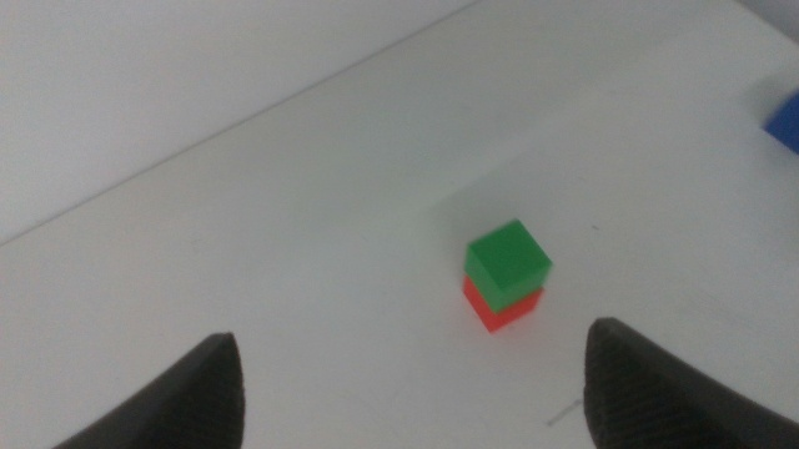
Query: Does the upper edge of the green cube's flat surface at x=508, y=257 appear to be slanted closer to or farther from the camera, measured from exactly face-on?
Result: Farther.
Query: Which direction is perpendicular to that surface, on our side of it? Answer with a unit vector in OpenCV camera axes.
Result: (-0.09, -0.22, -0.97)
